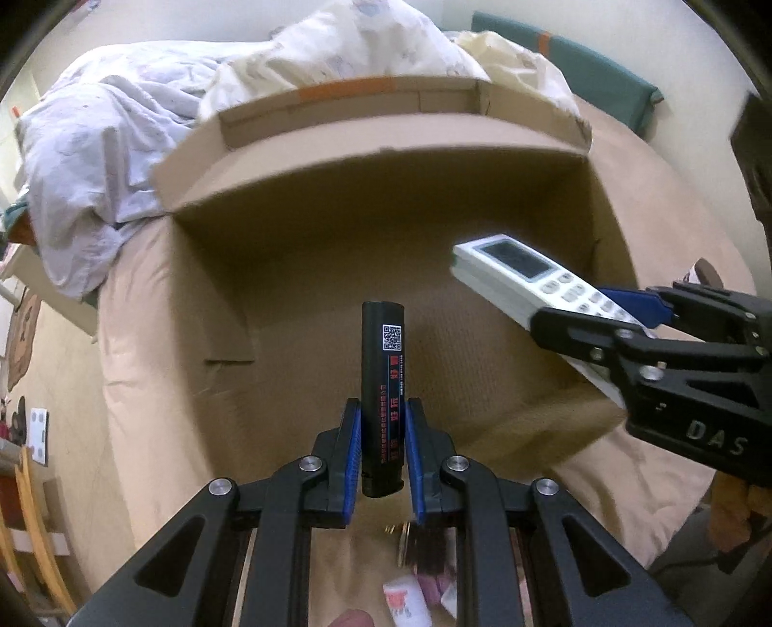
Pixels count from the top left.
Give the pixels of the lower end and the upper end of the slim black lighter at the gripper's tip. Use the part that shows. (384,498) and (381,301)
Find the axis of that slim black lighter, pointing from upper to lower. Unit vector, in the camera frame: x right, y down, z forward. x=0.02, y=0.99, z=-0.15
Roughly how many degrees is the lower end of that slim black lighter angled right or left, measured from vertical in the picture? Right by 1 degree
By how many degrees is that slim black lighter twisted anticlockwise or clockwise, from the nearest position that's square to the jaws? Anticlockwise by 1 degree
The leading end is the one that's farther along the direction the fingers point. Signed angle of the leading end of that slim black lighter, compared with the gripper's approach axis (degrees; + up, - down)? 69
